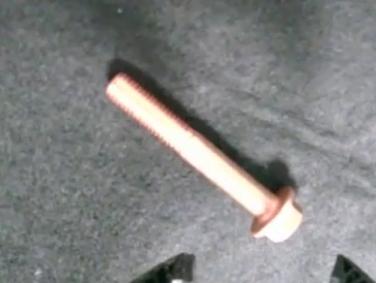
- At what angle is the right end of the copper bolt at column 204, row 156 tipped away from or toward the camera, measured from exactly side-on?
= Away by 9 degrees.
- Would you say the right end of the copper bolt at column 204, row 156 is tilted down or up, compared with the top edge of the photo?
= Down.
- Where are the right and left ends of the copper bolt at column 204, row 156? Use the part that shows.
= column 296, row 230 and column 109, row 79
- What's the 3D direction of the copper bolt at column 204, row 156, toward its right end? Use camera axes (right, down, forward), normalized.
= (0.78, 0.62, 0.10)
